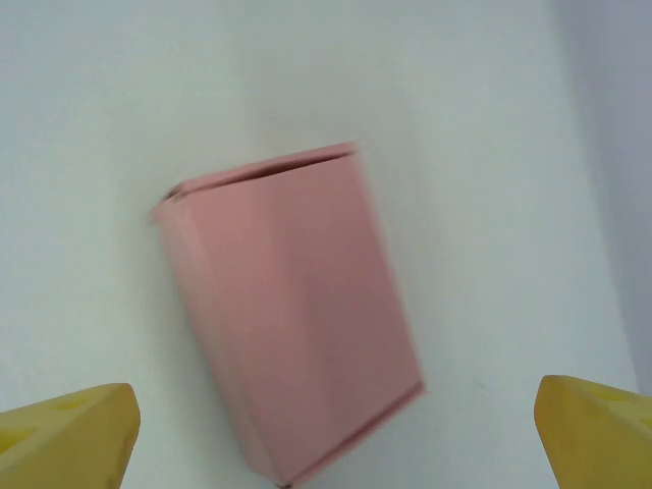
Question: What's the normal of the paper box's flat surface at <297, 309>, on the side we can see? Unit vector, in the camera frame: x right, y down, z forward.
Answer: x=0.53, y=-0.06, z=-0.85

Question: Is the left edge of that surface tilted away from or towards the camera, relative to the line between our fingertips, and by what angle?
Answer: towards the camera by 33 degrees

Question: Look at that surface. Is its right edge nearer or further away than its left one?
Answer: further away

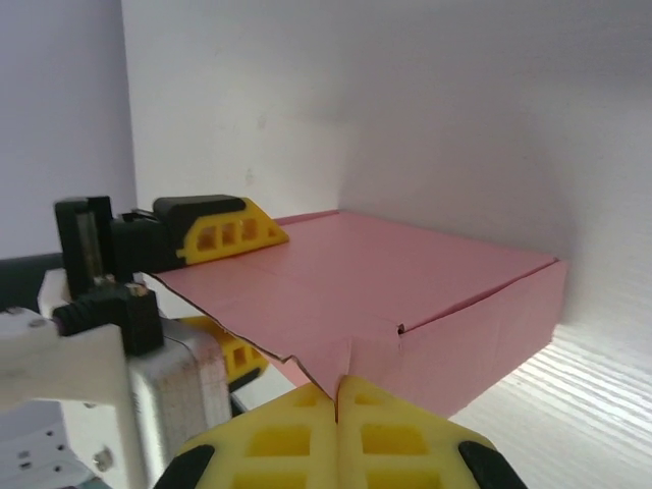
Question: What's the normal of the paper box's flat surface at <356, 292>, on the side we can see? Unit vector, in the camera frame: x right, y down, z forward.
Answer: x=0.02, y=-0.97, z=-0.26

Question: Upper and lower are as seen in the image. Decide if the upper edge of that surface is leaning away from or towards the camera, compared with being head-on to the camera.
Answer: away from the camera

